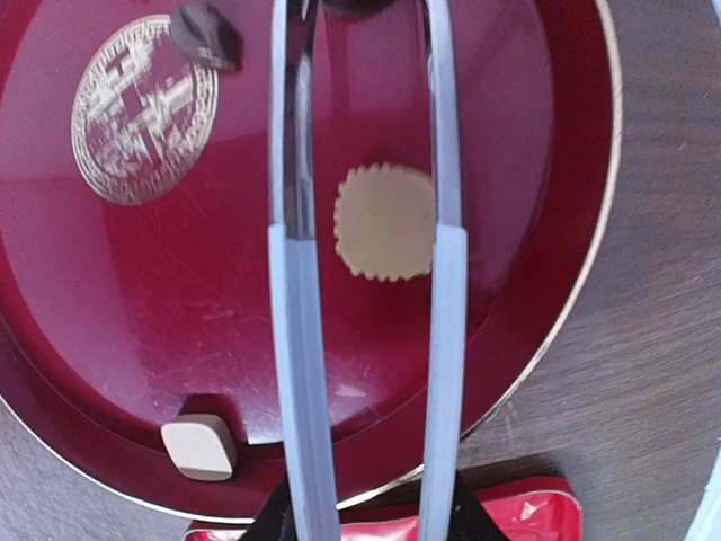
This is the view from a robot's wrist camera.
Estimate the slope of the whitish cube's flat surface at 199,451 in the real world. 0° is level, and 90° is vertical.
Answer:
3°
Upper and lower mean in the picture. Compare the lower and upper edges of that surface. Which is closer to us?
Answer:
the upper edge
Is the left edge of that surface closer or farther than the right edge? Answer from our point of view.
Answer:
farther
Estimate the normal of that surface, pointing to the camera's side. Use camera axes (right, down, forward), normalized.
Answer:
x=-0.08, y=0.14, z=-0.99
